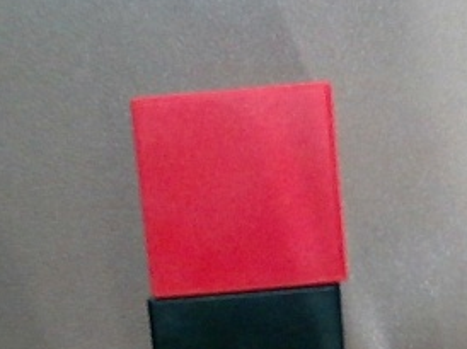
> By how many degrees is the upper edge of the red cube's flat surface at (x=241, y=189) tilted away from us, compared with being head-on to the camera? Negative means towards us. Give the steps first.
Normal (right, down, forward): [-0.08, -0.04, -1.00]
Result: 1
